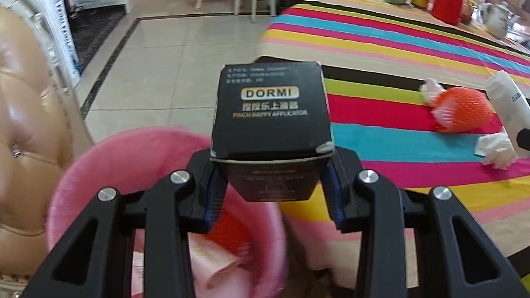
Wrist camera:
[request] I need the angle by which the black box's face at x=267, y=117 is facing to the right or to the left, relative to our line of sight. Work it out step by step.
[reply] Normal (right, down, forward): (-0.07, -0.31, -0.95)
Result: left by 4°
